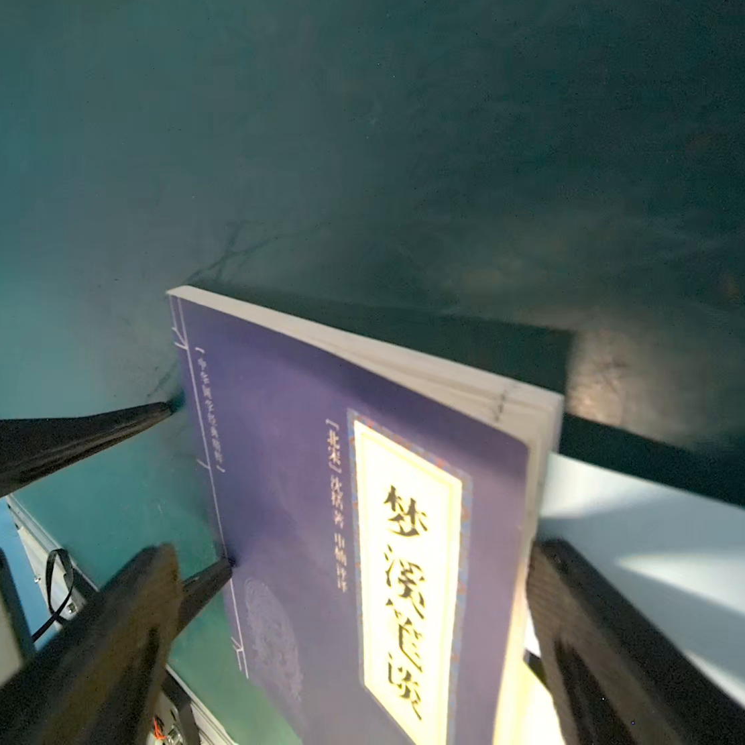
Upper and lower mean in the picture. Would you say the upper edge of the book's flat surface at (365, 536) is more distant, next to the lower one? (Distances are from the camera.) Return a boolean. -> False
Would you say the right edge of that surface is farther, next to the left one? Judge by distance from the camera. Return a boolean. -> False
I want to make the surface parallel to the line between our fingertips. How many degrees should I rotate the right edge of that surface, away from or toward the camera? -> Turn it 41 degrees away from the camera.
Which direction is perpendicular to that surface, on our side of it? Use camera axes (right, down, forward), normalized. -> [-0.61, 0.37, -0.70]
